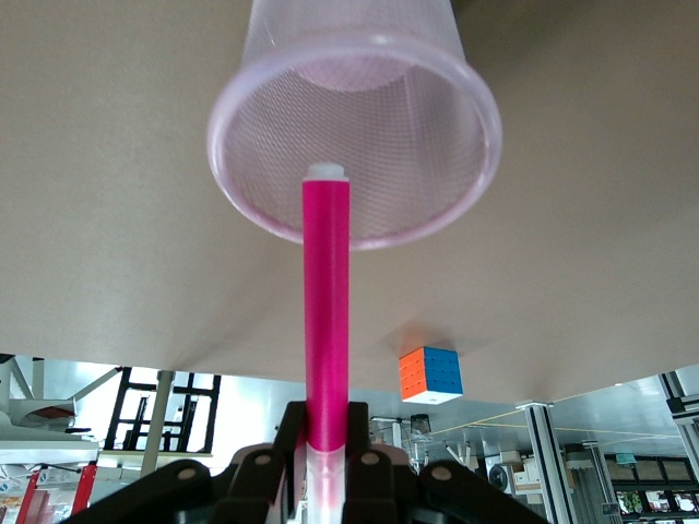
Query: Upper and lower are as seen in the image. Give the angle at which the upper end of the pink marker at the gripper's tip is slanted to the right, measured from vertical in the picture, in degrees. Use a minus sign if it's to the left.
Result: 0
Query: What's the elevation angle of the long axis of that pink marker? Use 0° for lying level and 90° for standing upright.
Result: 45 degrees.
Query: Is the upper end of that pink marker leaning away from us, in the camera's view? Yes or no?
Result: No.
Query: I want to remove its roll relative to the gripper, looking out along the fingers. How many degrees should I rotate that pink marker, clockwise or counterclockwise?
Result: Turn it counterclockwise by 2 degrees.
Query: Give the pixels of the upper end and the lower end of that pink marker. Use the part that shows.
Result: x=326, y=164 and x=326, y=523
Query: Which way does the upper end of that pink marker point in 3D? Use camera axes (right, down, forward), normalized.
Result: x=0.02, y=-0.97, z=-0.25
